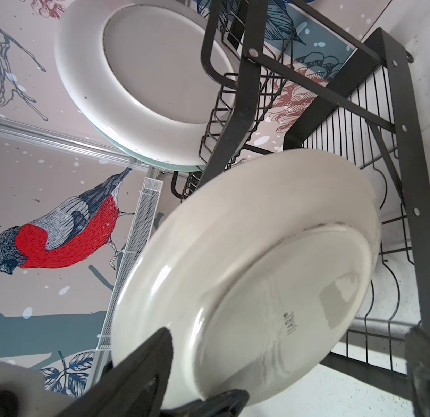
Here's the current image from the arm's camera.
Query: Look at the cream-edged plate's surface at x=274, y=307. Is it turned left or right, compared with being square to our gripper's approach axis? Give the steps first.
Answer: Normal (right, down, forward): [0.30, 0.40, -0.87]
Fingers: [0.26, -0.46, 0.85]
Result: Right
